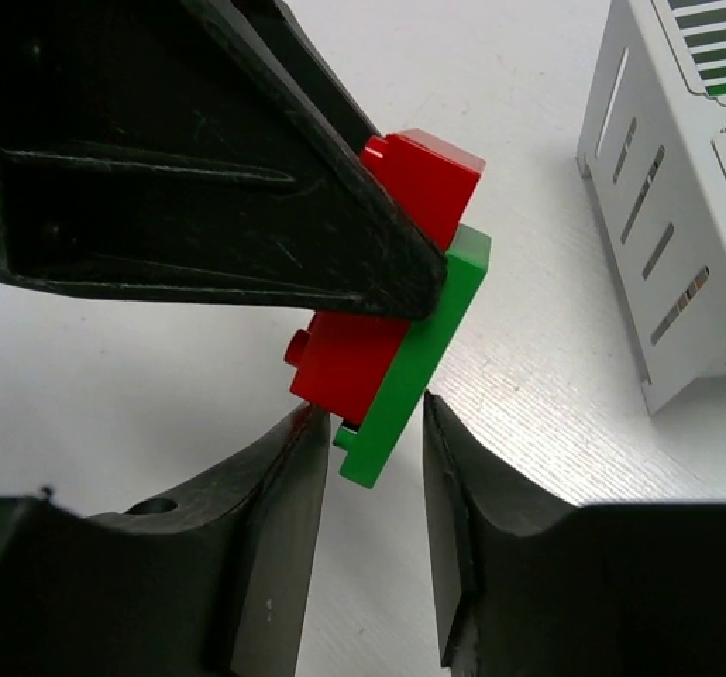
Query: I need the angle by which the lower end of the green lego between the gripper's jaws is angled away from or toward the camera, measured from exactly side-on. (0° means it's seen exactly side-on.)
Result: away by 25°
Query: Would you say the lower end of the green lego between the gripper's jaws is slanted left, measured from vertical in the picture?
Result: yes
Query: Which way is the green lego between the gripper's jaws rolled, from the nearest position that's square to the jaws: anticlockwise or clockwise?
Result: clockwise
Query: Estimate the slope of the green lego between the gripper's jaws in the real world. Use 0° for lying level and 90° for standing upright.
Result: 37°
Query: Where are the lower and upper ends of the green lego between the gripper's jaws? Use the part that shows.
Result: (350,479) and (489,237)
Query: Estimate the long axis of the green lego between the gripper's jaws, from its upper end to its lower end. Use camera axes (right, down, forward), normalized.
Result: x=-0.42, y=0.81, z=0.42
